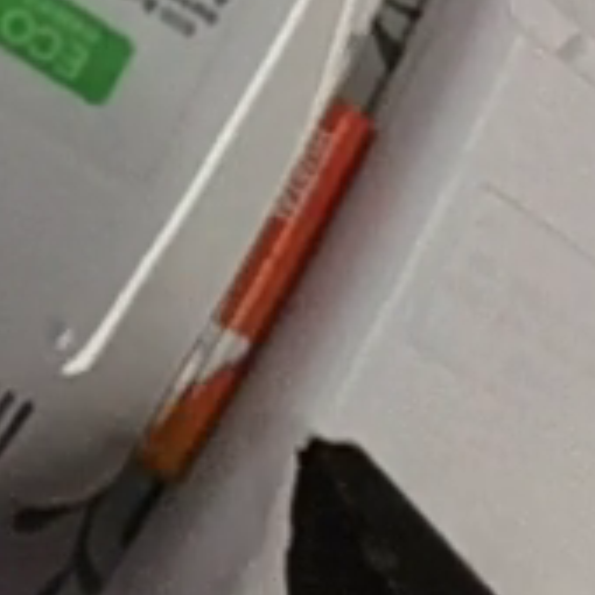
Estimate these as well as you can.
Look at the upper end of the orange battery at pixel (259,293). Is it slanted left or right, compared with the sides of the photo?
right
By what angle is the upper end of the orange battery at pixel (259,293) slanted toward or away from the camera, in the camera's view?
away by 5 deg
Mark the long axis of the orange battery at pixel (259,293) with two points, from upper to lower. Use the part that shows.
(356,107) and (154,475)
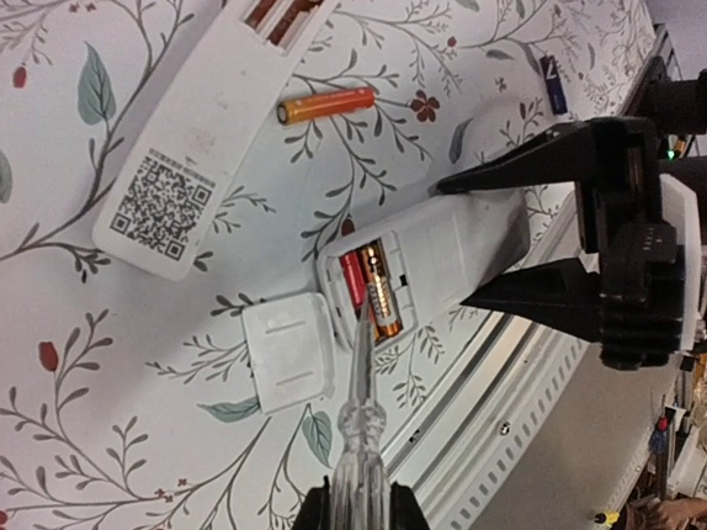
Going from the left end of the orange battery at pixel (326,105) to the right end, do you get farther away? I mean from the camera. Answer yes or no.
yes
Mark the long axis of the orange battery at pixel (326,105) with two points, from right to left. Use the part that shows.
(374,96) and (277,114)
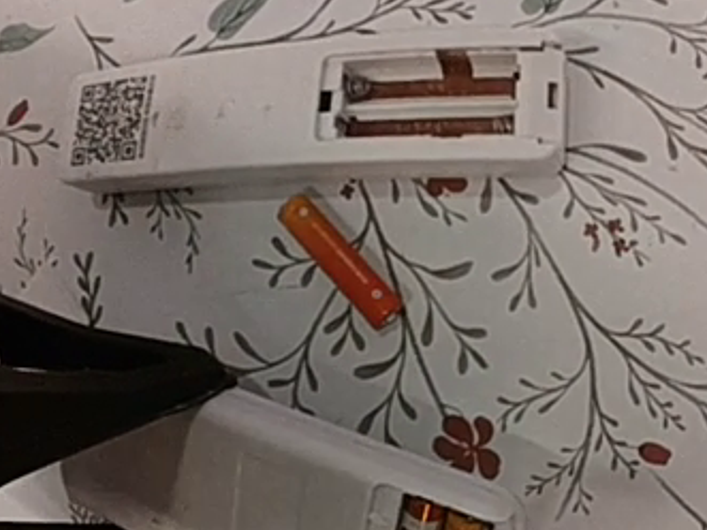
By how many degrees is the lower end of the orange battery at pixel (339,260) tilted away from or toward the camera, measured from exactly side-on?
toward by 20 deg
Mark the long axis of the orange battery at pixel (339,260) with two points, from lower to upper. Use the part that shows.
(392,320) and (287,201)
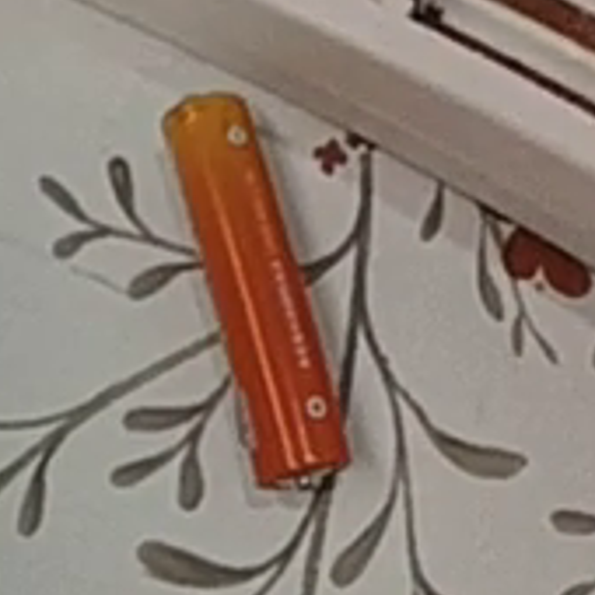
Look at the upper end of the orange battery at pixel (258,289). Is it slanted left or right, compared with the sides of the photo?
left
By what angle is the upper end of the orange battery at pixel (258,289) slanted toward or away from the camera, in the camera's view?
away by 19 deg
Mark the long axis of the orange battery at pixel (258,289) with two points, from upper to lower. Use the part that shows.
(197,96) and (312,484)
